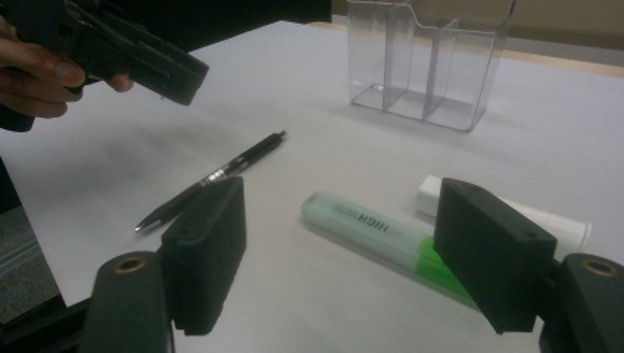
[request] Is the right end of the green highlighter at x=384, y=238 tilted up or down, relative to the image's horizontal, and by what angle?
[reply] down by 28°
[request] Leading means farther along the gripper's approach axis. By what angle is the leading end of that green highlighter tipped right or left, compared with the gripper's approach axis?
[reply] left by 52°
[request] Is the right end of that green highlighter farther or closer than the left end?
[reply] closer
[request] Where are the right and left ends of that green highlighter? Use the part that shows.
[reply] x=474, y=286 and x=306, y=196
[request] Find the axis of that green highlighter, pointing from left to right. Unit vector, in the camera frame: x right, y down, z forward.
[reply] (0.77, 0.38, -0.51)
